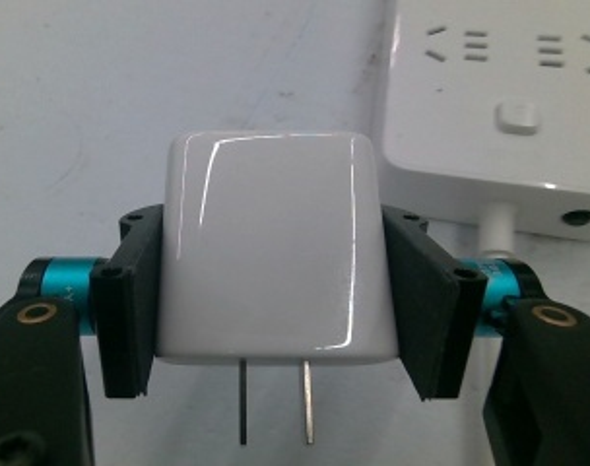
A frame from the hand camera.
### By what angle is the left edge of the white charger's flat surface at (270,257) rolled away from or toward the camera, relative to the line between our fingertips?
Away by 4 degrees

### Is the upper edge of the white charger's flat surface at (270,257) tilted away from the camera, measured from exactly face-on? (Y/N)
Y

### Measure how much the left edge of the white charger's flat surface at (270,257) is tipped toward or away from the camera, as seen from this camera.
Toward by 2 degrees

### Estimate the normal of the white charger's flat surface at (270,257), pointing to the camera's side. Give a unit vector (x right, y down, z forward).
x=0.08, y=-0.31, z=-0.95

